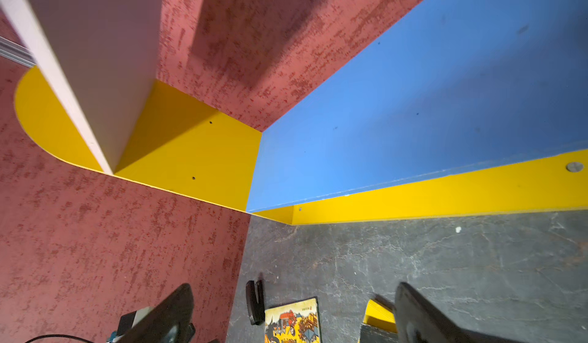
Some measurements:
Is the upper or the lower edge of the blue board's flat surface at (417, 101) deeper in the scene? the upper edge
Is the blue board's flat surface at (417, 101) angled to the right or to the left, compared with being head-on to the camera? to the left
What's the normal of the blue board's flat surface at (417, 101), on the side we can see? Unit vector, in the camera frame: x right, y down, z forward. [-0.81, -0.31, -0.50]
